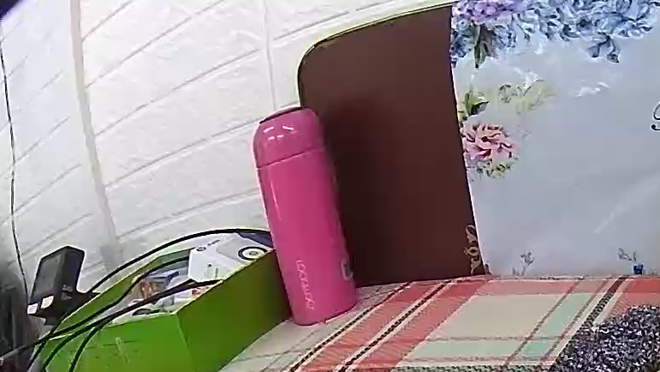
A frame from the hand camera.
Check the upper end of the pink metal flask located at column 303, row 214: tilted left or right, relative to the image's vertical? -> Left.
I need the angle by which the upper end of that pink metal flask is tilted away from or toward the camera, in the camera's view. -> Toward the camera by 4 degrees.
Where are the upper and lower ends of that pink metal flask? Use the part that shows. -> column 283, row 109 and column 329, row 319
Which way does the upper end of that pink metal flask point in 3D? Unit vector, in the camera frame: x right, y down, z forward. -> x=-0.25, y=-0.97, z=-0.04
